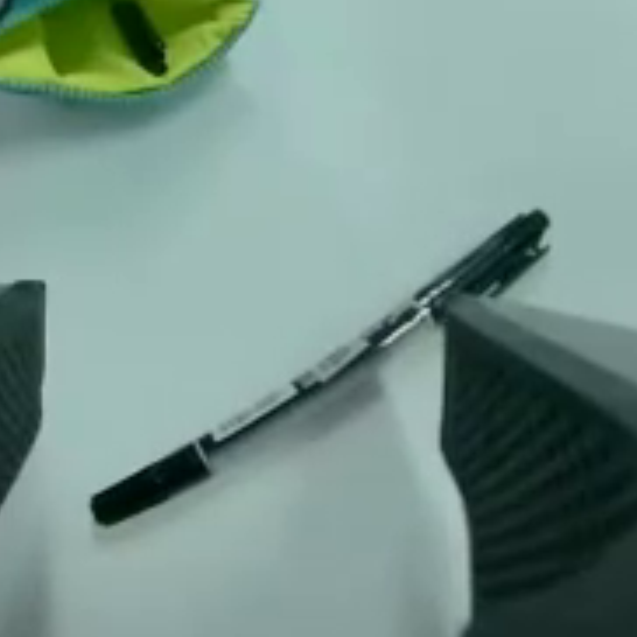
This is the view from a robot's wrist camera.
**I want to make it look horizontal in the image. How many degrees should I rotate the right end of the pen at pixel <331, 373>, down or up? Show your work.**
Ends: right <542, 213>; left <90, 507>
Result: turn it down by 33 deg

